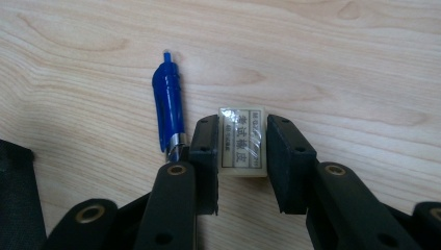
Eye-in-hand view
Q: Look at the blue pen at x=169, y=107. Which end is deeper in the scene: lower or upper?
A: upper
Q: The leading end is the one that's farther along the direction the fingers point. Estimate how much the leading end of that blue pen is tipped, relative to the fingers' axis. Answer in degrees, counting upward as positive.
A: 56
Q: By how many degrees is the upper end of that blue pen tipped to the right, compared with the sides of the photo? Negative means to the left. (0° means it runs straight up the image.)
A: -6
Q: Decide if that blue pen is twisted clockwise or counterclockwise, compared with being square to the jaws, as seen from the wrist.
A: CCW
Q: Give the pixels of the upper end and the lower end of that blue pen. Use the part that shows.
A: x=163, y=51 and x=174, y=161
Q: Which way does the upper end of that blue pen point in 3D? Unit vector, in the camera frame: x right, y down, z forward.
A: (-0.16, -0.94, 0.29)
